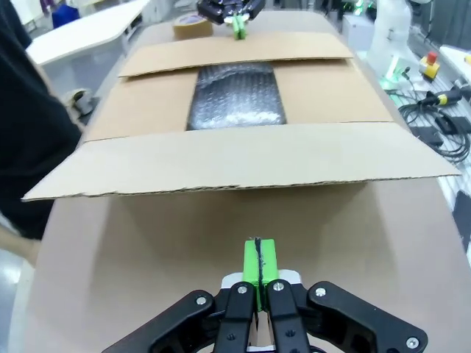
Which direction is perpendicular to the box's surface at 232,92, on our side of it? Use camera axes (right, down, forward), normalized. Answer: x=-0.07, y=-0.58, z=-0.81
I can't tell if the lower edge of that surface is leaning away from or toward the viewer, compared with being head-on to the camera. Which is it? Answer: toward
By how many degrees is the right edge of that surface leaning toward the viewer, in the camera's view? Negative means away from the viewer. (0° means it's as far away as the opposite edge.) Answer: 8
